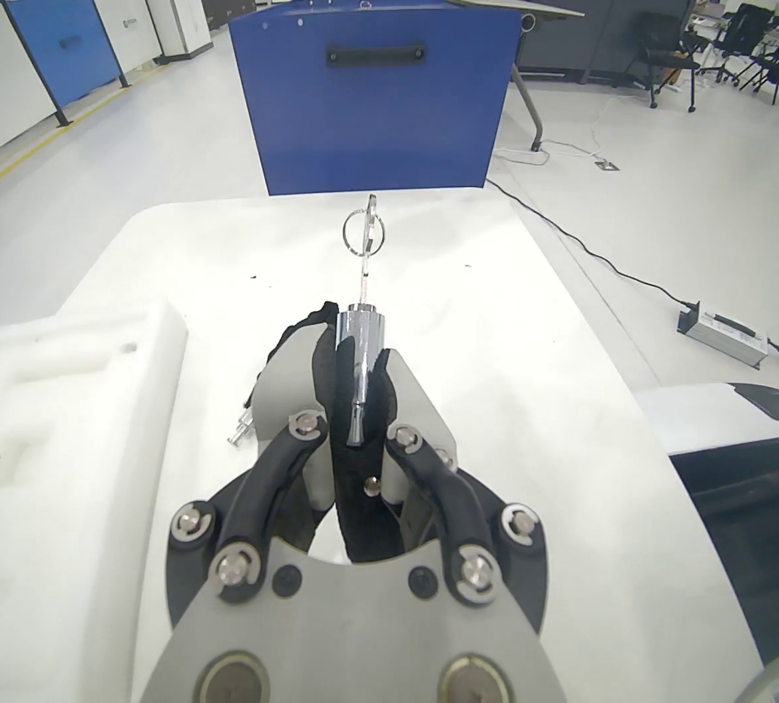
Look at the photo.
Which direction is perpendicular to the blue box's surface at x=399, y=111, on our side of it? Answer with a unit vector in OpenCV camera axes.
[0.05, 0.69, -0.72]
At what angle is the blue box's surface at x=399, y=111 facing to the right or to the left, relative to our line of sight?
5° to the right
